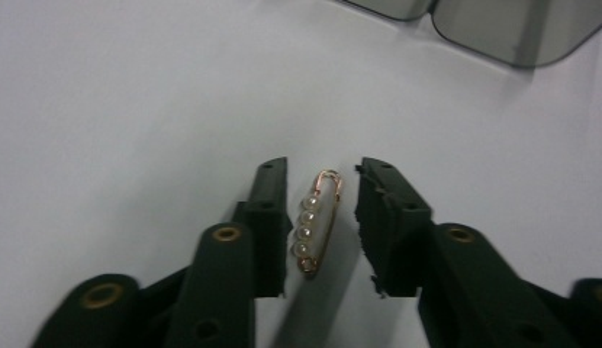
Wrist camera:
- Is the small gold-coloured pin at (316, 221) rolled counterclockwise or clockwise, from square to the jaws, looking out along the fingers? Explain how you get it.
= Ends: upper (330, 169); lower (301, 274)
Axis, lower to upper (right, down, forward): (0.28, -0.87, 0.41)
Fingers: (-0.02, -0.30, 0.95)
Result: Clockwise.
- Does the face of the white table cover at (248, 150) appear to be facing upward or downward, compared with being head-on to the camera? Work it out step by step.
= Normal (right, down, forward): (0.06, -0.39, -0.92)
Result: Upward.
